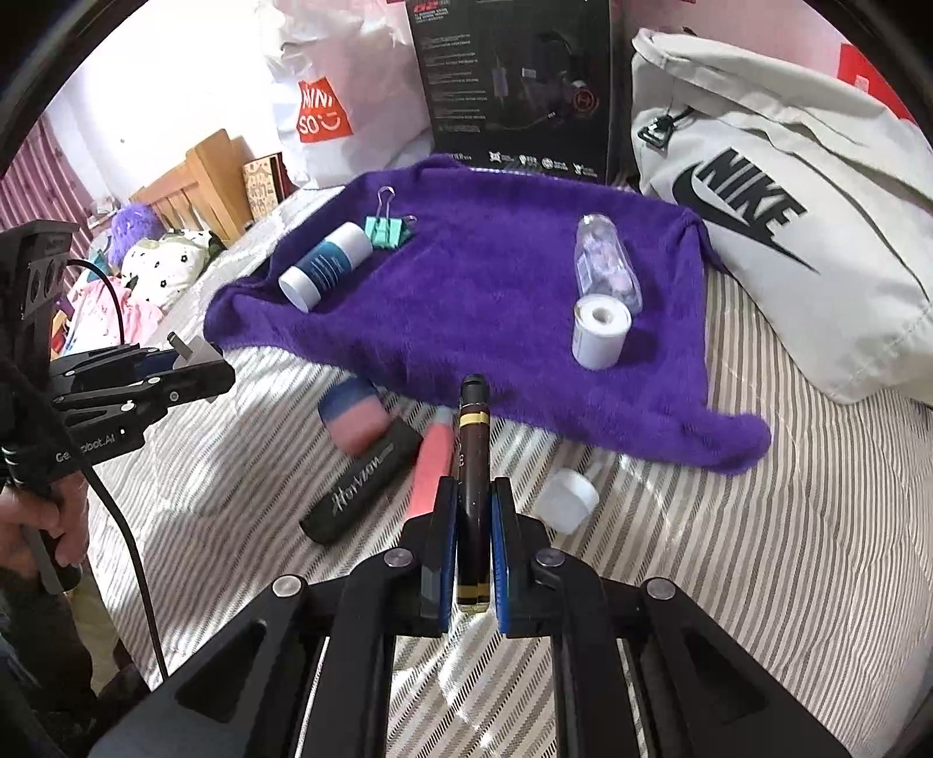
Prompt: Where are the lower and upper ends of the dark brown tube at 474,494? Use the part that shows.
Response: 473,612 and 475,375

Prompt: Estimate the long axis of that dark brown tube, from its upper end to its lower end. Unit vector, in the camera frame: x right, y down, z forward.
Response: x=-0.02, y=0.86, z=-0.52

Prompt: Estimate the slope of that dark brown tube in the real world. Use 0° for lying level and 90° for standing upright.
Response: 3 degrees

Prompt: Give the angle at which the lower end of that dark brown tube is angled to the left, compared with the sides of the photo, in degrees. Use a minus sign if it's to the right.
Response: 1

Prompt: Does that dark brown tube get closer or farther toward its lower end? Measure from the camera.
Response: closer

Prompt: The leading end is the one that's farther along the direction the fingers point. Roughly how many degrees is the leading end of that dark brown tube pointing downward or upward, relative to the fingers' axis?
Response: 47 degrees up

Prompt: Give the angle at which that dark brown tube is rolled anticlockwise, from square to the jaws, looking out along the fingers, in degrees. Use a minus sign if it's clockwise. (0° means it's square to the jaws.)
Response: -1

